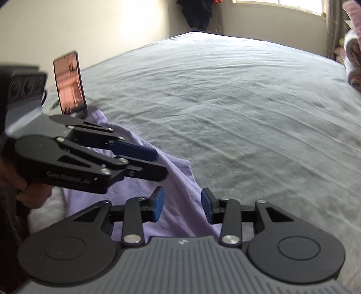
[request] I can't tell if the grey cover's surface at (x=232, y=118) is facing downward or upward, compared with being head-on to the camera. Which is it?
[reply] Up.
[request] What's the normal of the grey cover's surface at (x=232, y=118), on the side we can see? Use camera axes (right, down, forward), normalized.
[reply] x=-0.12, y=-0.73, z=-0.68
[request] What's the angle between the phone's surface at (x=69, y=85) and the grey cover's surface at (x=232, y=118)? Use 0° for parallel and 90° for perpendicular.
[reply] 67 deg.
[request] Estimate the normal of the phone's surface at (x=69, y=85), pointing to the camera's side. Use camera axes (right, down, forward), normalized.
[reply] x=0.20, y=0.30, z=-0.93
